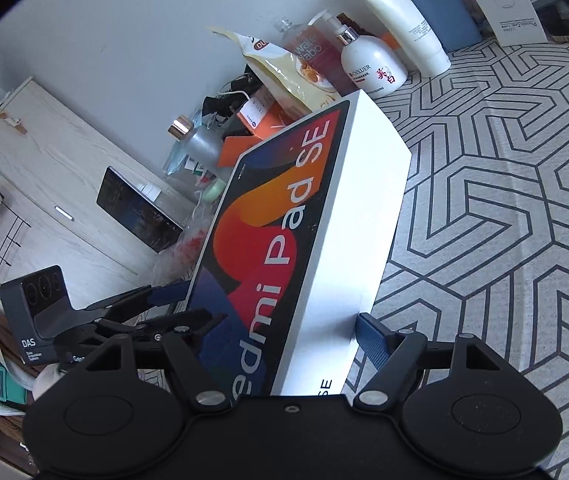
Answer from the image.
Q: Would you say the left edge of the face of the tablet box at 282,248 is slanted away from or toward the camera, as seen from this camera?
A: away
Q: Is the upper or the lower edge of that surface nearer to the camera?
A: lower
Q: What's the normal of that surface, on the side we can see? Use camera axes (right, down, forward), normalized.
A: (-0.71, -0.39, -0.59)
